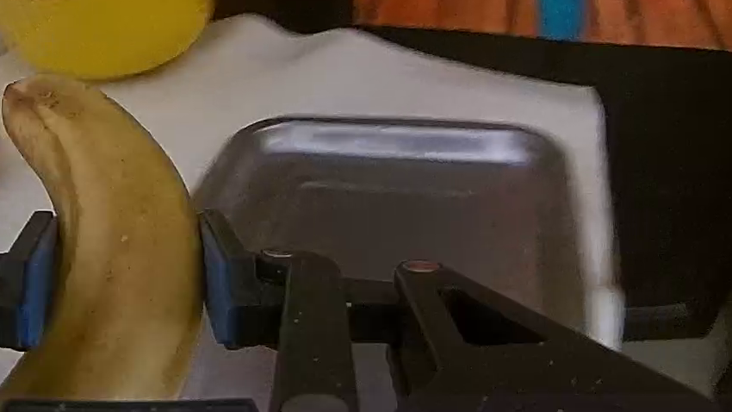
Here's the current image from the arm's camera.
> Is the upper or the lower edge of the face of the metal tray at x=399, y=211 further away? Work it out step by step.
Normal (right, down, forward): [0.01, -0.79, -0.61]
Result: The upper edge
